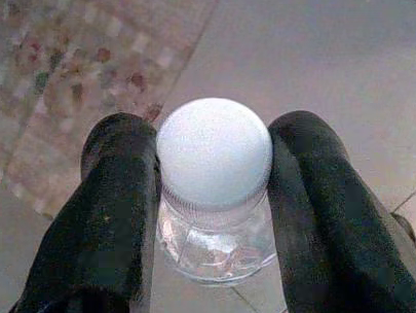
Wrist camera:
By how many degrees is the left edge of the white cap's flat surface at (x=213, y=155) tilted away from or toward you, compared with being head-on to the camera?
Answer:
away from me by 1°
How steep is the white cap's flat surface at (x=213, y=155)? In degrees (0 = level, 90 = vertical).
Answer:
32°
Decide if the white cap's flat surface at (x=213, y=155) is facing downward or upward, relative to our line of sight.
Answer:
upward
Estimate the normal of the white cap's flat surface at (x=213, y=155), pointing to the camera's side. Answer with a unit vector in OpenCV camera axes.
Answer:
x=-0.03, y=-0.32, z=-0.95
